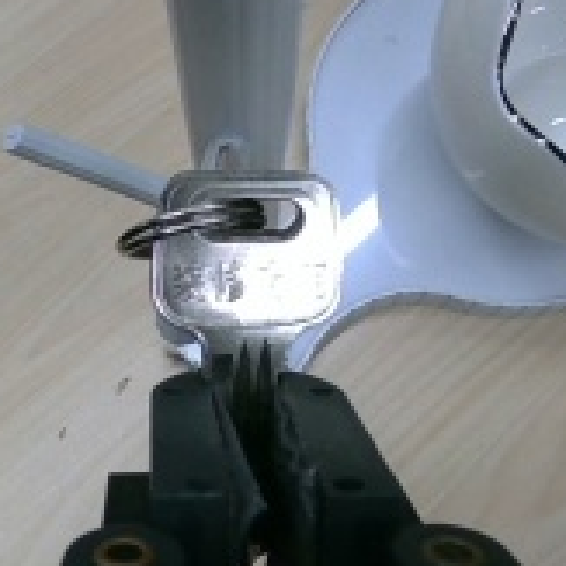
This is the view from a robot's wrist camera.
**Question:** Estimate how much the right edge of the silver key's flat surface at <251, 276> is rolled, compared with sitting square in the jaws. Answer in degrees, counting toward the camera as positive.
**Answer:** -1

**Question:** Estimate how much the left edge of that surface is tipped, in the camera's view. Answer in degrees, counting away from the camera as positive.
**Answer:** -7

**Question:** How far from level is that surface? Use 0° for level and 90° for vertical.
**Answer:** 18°

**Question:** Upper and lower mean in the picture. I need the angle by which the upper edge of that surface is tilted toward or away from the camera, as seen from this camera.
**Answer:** away by 1°

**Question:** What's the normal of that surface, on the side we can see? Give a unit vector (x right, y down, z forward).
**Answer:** [0.16, -0.01, -0.99]

